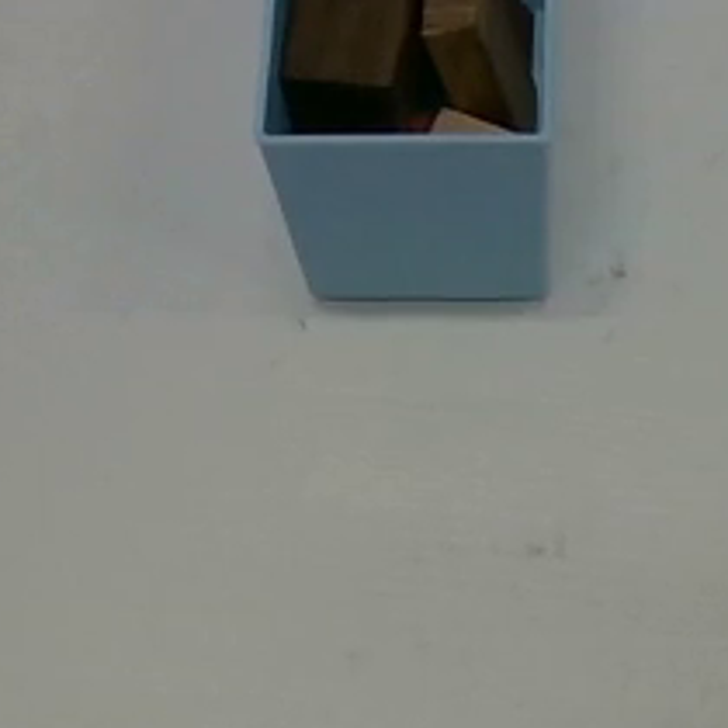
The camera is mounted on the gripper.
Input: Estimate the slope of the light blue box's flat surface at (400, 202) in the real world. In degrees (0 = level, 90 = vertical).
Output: 87°
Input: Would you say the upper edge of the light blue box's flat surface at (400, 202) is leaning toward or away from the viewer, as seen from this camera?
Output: toward
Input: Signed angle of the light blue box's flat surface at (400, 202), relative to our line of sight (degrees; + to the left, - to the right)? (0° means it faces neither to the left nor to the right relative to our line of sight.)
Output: 7
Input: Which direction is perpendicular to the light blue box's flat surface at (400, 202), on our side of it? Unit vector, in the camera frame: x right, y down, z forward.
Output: [-0.09, 0.84, -0.54]
